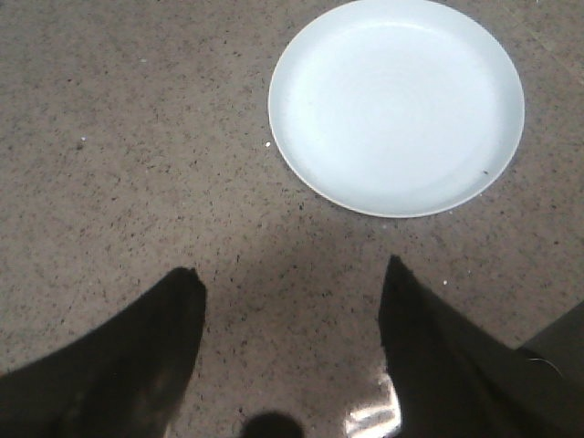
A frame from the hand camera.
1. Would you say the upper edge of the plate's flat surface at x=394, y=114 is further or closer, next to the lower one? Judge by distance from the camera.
further
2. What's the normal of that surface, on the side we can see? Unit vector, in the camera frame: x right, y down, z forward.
[-0.08, -0.27, -0.96]
